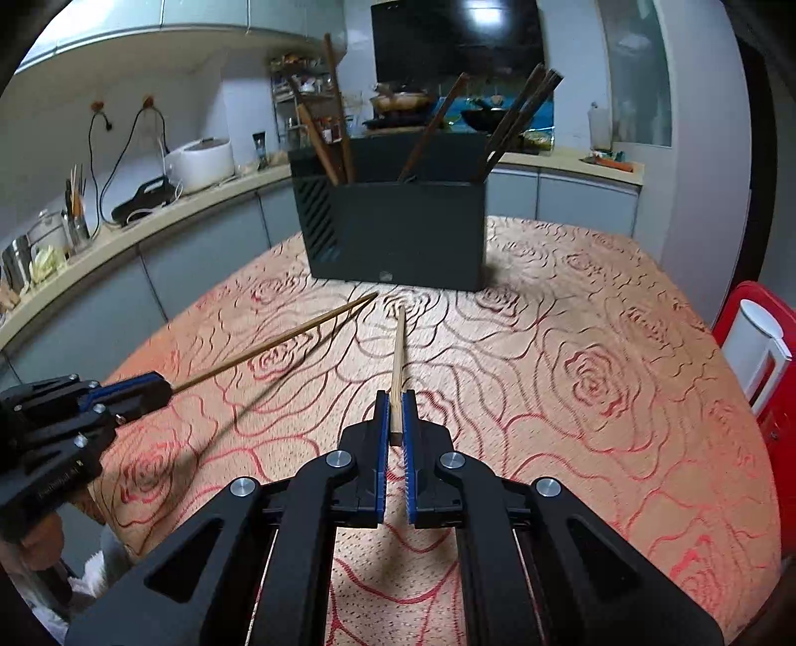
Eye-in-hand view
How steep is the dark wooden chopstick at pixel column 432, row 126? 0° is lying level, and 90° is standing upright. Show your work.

Ends: upper column 466, row 74; lower column 399, row 181
Axis, lower to upper (right, down, forward): [0.41, -0.43, -0.81]
Up: [-0.07, -0.82, -0.57]
Result: 51 degrees

